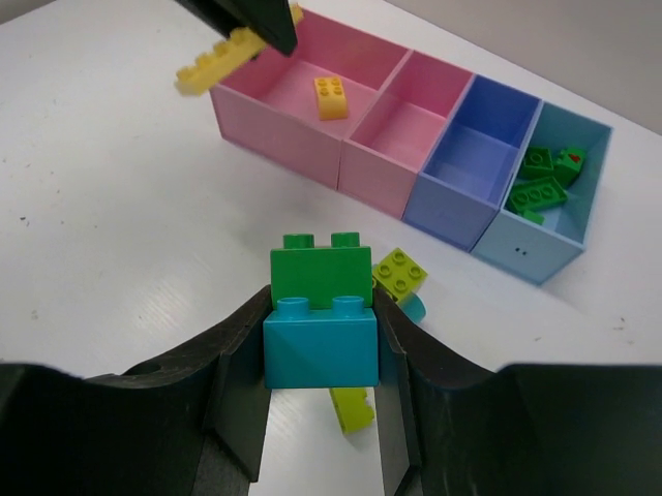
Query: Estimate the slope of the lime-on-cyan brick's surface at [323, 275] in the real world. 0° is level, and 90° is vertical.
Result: 28°.
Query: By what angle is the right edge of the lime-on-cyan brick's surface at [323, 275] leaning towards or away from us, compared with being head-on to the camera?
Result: 2° towards.
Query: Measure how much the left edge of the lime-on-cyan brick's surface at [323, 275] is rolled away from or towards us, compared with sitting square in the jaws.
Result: 1° towards.
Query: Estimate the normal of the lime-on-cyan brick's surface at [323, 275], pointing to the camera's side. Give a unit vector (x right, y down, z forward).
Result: [-0.02, -0.02, -1.00]
